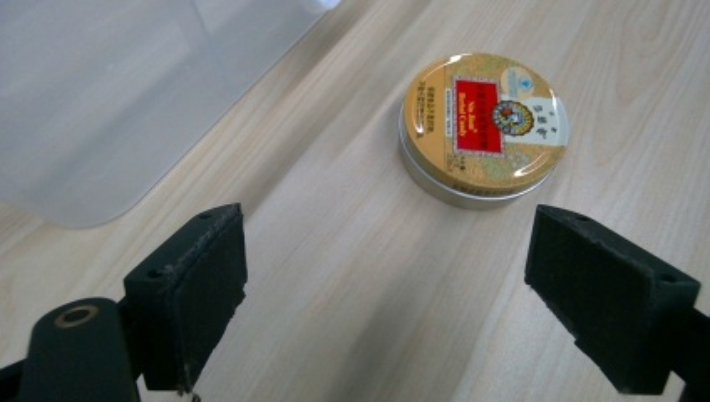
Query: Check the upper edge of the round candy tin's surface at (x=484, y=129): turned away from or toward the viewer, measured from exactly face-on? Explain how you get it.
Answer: Normal (right, down, forward): (0.01, -0.39, -0.92)
Result: away
